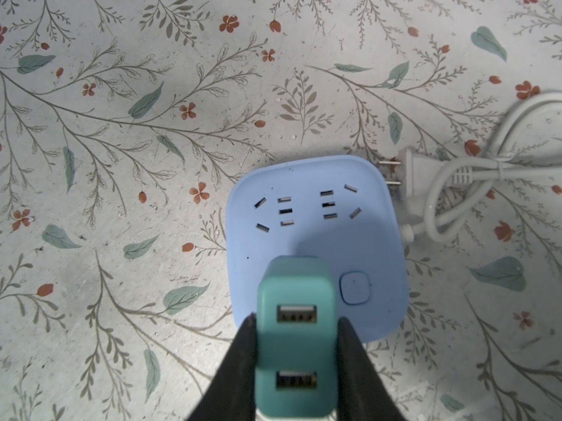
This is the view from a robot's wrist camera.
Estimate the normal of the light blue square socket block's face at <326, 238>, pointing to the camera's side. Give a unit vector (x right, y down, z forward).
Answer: x=-0.13, y=-0.16, z=-0.98
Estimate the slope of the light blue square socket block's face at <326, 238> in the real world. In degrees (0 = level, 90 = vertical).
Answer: 1 degree.
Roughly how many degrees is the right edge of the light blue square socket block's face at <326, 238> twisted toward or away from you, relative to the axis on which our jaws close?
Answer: Toward by 4 degrees.
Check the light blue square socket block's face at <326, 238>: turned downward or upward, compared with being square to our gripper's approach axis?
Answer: Up.
